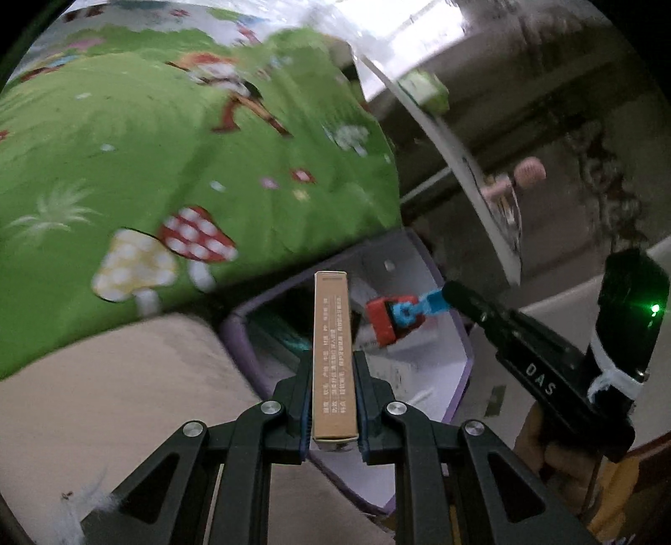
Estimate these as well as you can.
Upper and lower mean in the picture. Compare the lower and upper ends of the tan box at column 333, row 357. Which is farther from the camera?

Upper

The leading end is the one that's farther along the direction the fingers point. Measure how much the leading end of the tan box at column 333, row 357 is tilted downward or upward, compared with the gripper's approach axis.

Up by 31°

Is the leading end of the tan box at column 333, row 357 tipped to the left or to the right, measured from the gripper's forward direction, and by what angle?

Left by 1°

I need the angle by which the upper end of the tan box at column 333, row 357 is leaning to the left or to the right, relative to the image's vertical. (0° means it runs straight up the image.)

Left by 1°

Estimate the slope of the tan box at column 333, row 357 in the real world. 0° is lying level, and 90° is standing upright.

15°

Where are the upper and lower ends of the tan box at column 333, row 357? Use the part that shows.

column 330, row 271 and column 335, row 443

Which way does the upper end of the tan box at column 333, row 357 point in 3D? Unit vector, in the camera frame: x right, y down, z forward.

[-0.03, -0.68, 0.73]

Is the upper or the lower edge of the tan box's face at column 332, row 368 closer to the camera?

Lower

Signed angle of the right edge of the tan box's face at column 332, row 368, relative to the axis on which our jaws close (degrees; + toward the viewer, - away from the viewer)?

0

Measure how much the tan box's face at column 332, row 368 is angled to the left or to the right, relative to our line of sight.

Right by 2°

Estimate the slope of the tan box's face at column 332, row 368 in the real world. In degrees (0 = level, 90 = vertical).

39°

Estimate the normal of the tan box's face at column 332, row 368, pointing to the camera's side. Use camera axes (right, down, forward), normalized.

[0.03, -0.73, -0.68]

